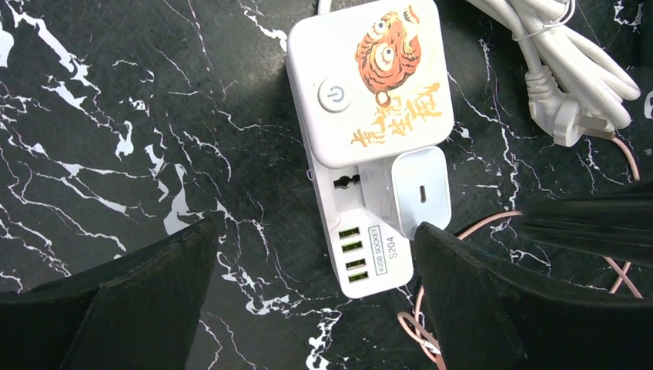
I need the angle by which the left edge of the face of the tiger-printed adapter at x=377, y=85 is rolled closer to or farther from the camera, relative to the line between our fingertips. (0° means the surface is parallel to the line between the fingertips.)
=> 3 degrees closer to the camera
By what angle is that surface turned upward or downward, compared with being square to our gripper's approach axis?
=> 37 degrees upward
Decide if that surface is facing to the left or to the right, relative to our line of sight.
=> to the right
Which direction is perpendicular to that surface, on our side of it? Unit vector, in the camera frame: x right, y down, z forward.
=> [0.08, 0.23, -0.97]
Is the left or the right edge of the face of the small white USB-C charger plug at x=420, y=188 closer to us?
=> the left edge
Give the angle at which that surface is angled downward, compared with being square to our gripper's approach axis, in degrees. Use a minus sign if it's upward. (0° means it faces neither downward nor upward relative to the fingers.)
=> -36
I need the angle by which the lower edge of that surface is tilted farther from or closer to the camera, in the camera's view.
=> 16 degrees farther from the camera
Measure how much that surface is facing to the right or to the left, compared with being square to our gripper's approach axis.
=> 14 degrees to the right
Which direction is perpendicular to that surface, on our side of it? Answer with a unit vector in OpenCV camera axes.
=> [0.22, 0.24, -0.94]
